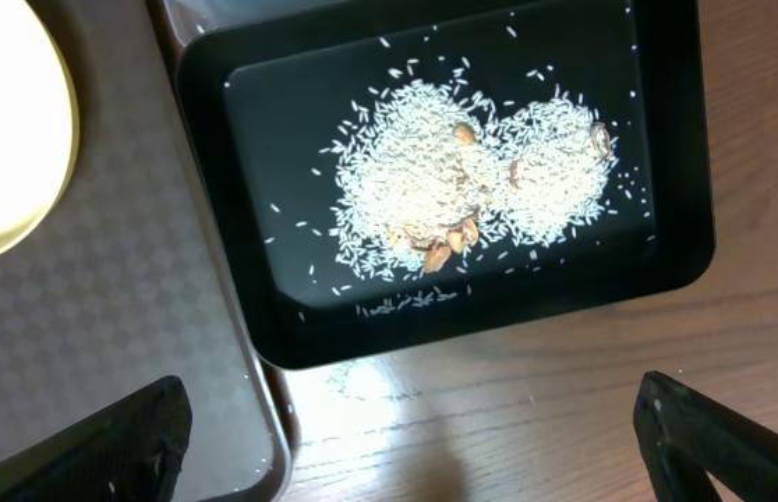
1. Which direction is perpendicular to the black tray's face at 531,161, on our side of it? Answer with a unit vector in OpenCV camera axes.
(0.01, 0.19, -0.98)
